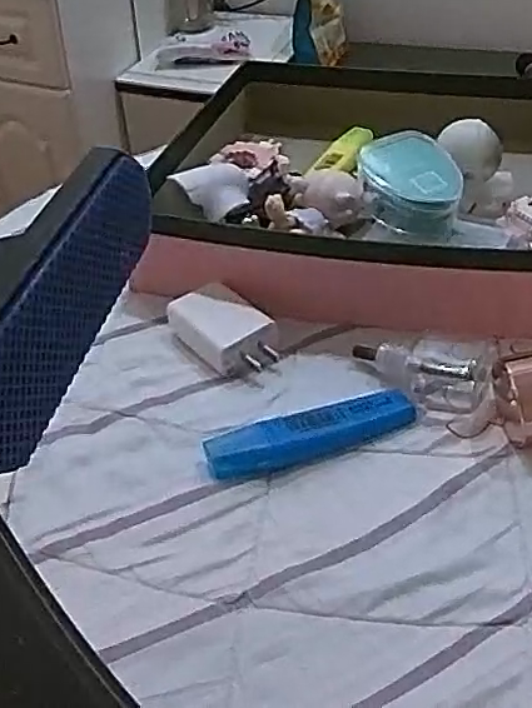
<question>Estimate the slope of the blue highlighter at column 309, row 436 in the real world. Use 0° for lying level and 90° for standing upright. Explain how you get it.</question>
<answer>Ends: right column 413, row 402; left column 205, row 465
Axis, left to right (right, down, forward): (0.94, -0.27, 0.21)
Up: (-0.12, -0.71, -0.70)
Result: 4 deg.</answer>
